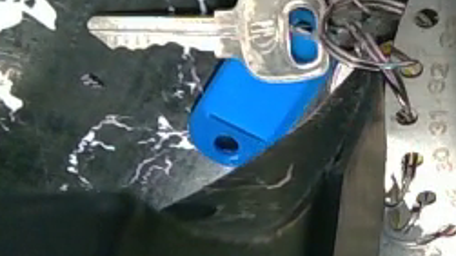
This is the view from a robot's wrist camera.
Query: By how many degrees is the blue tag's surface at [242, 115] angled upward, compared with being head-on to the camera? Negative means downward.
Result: -35
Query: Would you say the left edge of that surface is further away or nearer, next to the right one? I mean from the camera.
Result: Further away
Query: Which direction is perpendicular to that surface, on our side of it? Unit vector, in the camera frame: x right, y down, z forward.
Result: (-0.20, 0.57, -0.80)
